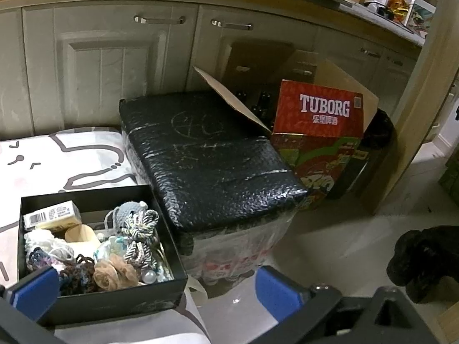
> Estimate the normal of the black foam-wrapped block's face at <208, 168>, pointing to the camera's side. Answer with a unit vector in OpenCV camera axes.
(0.20, -0.71, -0.67)
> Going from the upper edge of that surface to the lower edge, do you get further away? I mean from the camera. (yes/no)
no
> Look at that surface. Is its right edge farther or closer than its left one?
farther
